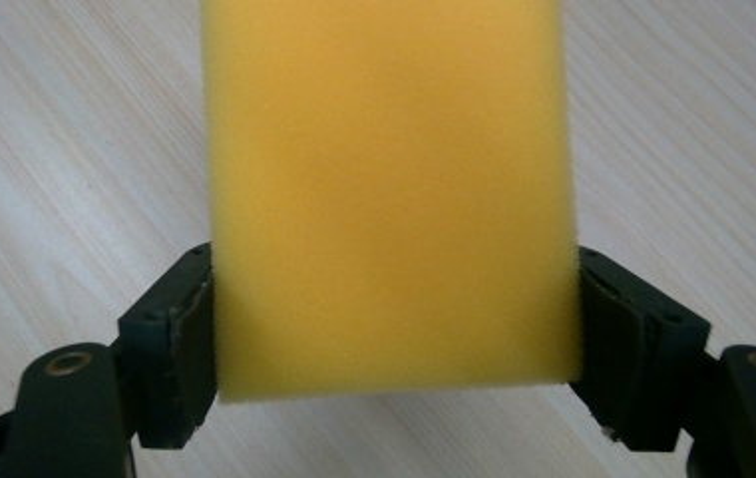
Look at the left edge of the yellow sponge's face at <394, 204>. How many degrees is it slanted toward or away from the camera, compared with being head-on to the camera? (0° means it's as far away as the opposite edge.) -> Toward by 5°
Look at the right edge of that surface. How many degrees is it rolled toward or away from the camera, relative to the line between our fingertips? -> Toward by 1°
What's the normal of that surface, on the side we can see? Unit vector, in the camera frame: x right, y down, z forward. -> (0.05, -0.01, -1.00)
